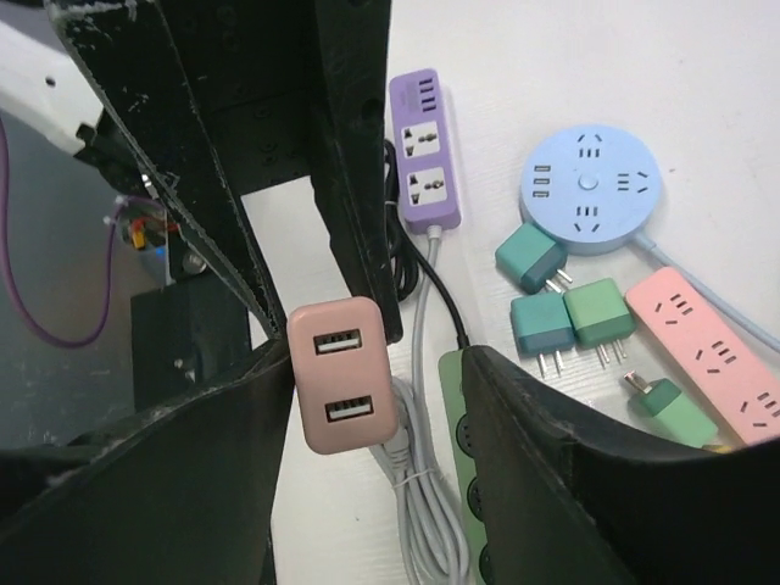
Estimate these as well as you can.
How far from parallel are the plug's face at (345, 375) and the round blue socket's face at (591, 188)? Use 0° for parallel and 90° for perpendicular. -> 24°
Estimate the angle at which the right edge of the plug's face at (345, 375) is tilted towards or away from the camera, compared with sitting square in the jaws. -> away by 6°
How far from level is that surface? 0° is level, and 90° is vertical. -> 24°
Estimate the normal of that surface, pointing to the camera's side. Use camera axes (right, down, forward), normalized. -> (0.11, -0.07, -0.99)
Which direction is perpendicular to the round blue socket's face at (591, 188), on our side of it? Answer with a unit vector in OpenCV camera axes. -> (-0.25, -0.27, -0.93)
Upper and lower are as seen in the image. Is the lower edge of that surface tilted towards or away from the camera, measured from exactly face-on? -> towards
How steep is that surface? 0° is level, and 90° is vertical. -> 0°
